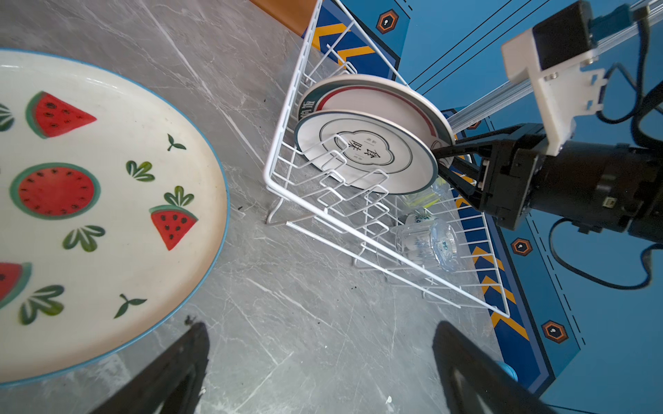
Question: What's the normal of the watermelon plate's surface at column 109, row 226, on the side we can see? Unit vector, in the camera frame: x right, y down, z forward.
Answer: [0.62, -0.33, -0.71]

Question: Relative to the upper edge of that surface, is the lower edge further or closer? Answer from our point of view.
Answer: closer

